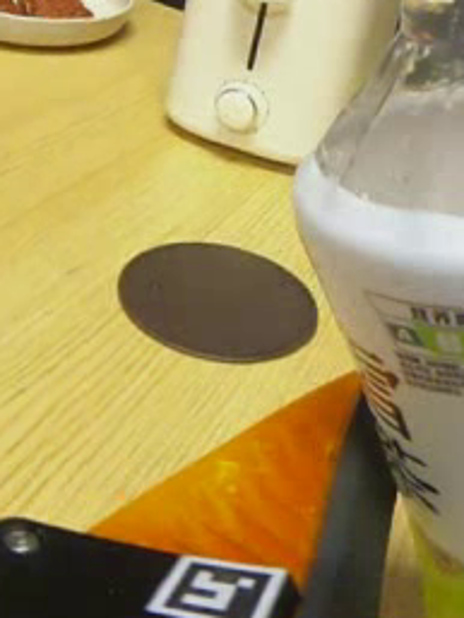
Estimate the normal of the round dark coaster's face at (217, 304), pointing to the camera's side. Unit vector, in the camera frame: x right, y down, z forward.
(0.15, -0.71, -0.69)
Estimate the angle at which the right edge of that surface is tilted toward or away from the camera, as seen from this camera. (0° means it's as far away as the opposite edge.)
Away by 11°
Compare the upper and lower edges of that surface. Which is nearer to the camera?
Lower
